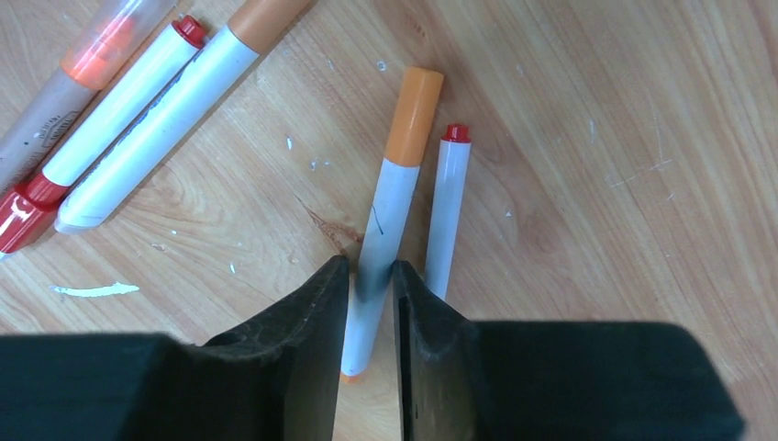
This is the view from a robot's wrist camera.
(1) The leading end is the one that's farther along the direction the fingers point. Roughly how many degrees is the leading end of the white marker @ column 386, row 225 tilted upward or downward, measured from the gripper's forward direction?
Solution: up by 60°
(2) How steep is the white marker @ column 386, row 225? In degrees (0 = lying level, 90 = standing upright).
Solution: 1°
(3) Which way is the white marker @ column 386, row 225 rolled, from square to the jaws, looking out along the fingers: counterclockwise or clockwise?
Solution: CW
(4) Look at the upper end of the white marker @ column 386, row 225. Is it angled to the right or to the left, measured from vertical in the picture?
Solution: right
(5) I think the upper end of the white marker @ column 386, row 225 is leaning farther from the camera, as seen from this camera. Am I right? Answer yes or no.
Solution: no
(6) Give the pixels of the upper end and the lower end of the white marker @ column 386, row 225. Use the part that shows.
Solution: column 425, row 69 and column 347, row 382
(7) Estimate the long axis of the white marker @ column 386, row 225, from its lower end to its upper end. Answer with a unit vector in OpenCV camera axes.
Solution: [0.23, -0.91, -0.33]
